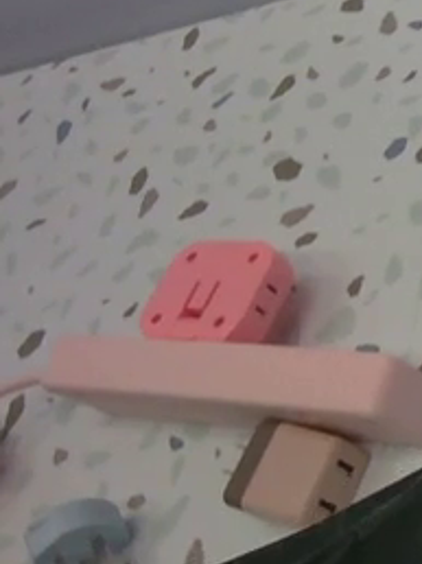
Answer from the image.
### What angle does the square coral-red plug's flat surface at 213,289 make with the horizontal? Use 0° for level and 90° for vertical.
4°

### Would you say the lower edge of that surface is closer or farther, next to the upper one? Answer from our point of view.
closer

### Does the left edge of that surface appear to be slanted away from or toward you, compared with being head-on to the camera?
away

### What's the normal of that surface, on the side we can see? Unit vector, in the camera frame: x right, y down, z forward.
x=-0.64, y=-0.55, z=-0.55

